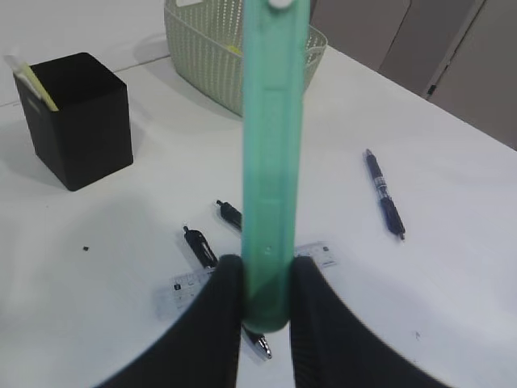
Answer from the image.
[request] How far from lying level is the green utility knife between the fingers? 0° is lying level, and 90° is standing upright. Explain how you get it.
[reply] Ends: upper [272, 0]; lower [269, 332]
Axis, lower to upper (right, down, forward): x=0.00, y=-0.94, z=-0.34
Up: x=0.16, y=-0.66, z=-0.73
Result: 61 degrees
